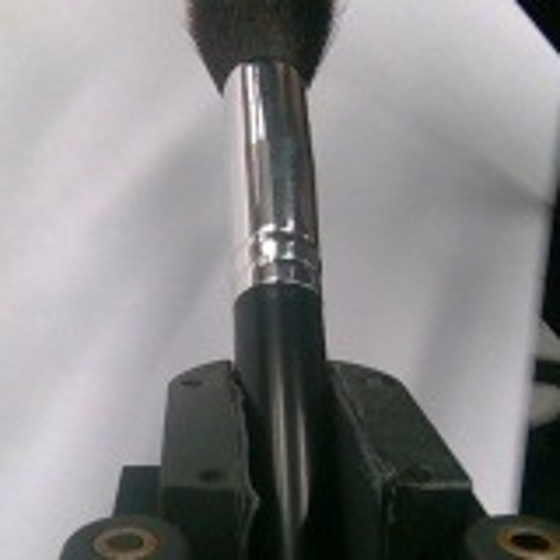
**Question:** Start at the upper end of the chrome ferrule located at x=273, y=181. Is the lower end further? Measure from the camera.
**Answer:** no

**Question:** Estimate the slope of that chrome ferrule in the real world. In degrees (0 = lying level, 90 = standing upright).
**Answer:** 3°

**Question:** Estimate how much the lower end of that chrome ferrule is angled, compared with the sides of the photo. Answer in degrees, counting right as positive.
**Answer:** 4

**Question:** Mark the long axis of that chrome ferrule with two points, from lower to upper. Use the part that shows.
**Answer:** x=282, y=292 and x=264, y=61

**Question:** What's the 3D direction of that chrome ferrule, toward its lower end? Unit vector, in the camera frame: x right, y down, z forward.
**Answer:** x=0.07, y=0.78, z=-0.63

